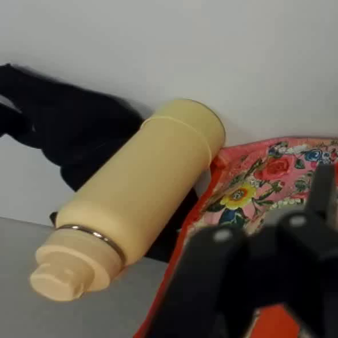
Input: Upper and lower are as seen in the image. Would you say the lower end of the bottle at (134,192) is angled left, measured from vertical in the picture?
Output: yes
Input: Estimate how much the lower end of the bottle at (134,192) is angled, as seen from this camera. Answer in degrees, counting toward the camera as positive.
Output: 30
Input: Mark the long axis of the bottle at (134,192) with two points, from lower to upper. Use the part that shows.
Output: (49,299) and (204,104)
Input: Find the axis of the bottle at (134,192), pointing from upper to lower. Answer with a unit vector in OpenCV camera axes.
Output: (-0.47, 0.70, -0.54)
